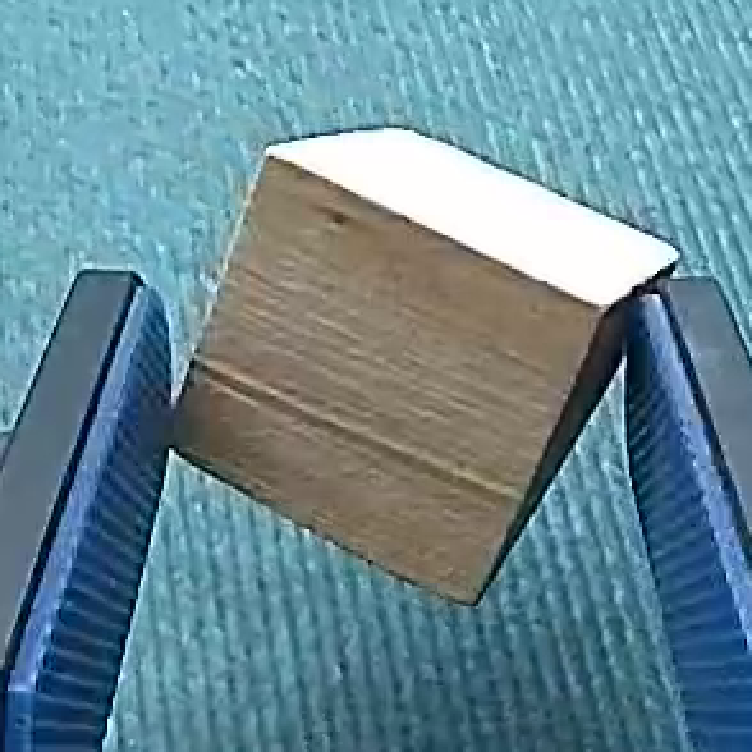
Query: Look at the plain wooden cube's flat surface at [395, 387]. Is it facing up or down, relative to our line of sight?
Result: down
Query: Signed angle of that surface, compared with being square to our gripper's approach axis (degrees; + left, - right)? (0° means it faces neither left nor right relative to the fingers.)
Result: 24
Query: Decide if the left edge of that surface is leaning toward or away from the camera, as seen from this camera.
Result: away
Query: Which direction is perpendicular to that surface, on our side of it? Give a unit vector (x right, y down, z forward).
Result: [-0.39, 0.26, -0.88]
